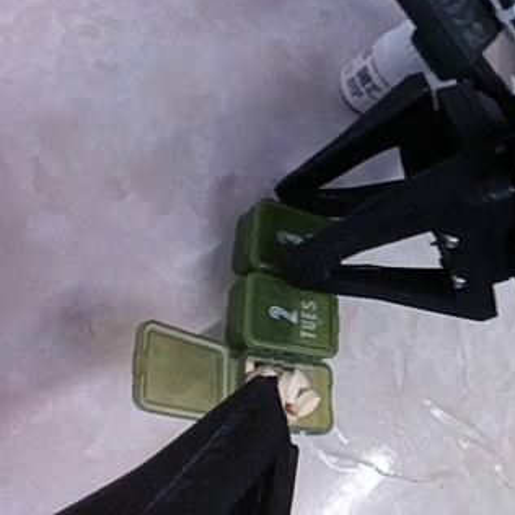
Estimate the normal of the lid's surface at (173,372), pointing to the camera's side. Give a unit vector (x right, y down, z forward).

x=0.61, y=-0.20, z=-0.76

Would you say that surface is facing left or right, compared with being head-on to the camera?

Right

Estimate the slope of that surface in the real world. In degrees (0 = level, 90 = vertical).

12°

